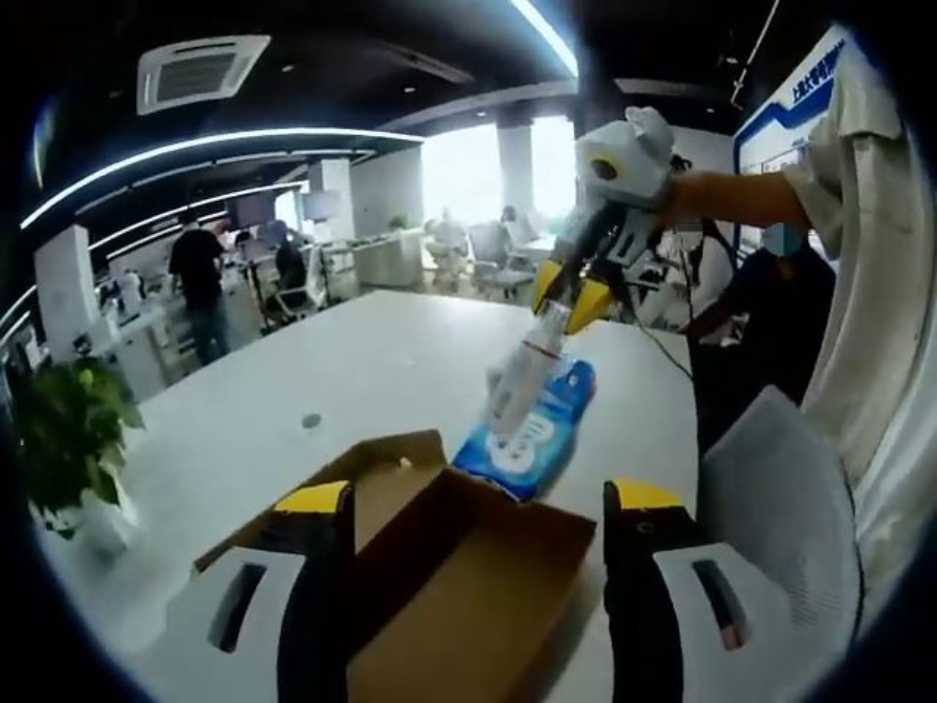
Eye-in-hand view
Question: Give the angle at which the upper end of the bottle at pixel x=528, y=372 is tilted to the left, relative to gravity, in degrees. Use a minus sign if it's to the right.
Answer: -26

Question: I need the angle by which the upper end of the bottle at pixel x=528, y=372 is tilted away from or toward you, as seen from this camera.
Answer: Toward me by 16 deg.

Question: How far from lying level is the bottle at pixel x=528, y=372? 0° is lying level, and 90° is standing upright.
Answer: 61 deg.

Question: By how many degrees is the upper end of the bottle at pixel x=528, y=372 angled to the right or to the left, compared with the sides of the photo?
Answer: To the right by 28 deg.

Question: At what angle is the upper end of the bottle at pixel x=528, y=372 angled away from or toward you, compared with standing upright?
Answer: Away from me by 13 deg.

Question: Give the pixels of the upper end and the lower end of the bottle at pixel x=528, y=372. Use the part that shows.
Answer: x=562, y=305 and x=491, y=437

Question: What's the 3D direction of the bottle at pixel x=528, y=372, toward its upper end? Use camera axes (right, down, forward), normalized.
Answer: x=0.41, y=-0.87, z=-0.29

